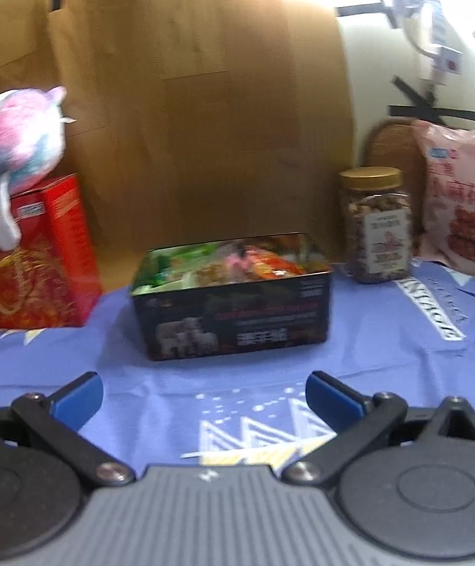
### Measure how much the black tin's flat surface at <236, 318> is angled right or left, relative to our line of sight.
5° right

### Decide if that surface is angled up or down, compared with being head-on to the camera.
down

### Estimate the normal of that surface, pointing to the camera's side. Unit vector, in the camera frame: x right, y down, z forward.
x=0.07, y=0.45, z=-0.89

